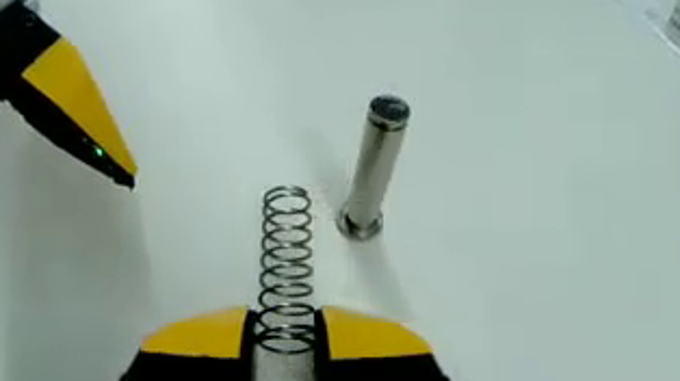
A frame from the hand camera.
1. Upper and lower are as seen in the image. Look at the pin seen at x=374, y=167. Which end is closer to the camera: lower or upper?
upper
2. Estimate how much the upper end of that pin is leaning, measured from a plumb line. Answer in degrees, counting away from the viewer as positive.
0
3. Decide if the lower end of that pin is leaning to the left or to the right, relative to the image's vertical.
left
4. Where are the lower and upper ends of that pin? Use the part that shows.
x=353, y=238 and x=393, y=95
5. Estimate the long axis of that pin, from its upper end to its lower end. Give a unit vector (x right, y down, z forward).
[-0.12, 0.57, 0.81]
